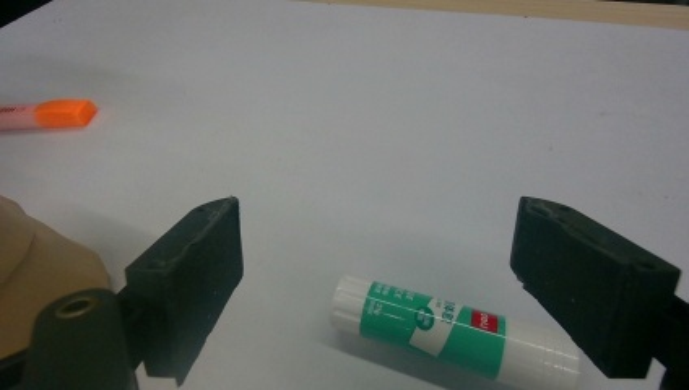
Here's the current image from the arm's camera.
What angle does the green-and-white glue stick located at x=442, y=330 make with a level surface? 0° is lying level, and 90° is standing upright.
1 deg
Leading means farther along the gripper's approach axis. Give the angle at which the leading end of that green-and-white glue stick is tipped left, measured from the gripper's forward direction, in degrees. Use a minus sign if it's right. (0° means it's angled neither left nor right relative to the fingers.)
71
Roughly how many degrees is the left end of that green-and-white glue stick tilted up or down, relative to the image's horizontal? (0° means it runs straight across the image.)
17 deg up
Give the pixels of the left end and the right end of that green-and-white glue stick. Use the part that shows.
x=334, y=297 and x=577, y=370
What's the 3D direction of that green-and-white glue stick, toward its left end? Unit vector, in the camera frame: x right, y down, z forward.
[-0.94, -0.20, 0.28]
